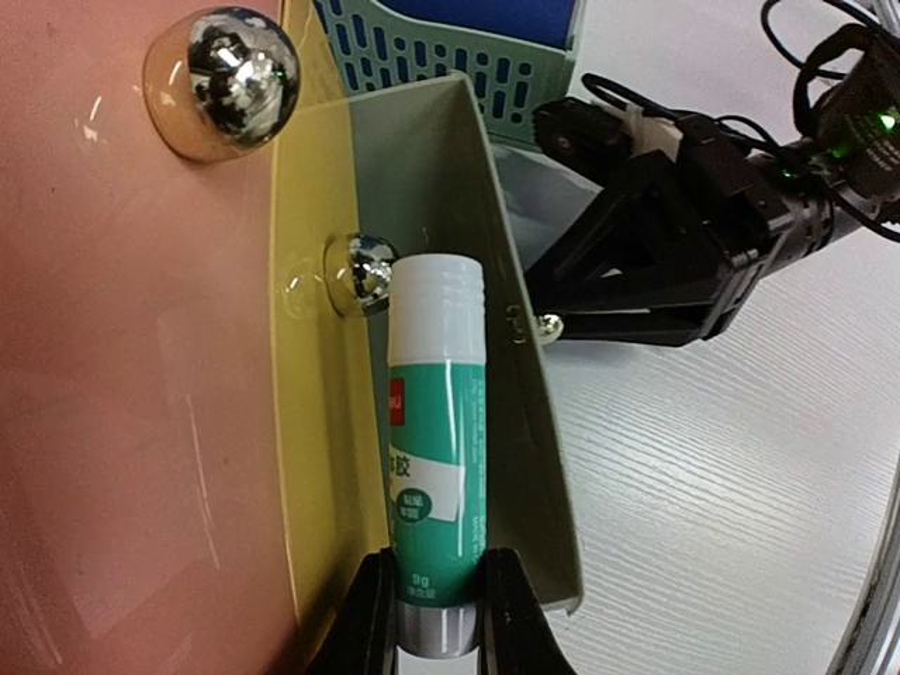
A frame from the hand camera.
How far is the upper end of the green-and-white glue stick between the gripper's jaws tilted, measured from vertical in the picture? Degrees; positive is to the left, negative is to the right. 1
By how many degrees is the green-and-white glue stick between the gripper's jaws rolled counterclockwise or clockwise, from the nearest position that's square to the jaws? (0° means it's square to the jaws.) counterclockwise by 1°
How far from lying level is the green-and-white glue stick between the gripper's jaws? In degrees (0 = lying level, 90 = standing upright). 8°
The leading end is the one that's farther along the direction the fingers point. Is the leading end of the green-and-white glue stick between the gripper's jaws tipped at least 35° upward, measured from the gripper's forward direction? yes
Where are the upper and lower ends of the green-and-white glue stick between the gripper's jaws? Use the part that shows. (434, 255) and (442, 657)
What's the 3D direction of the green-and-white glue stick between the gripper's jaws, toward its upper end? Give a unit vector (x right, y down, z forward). x=-0.02, y=-0.99, z=0.12
